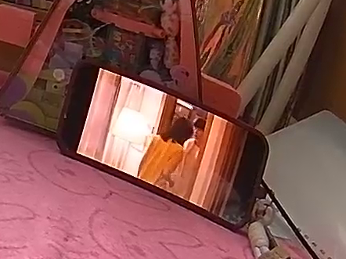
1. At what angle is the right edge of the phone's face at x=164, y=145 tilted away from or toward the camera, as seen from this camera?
4 degrees away
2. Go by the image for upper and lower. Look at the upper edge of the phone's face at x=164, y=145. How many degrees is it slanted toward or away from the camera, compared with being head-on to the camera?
7 degrees away
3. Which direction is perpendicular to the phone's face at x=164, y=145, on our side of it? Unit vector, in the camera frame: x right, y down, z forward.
x=0.08, y=-0.14, z=-0.99
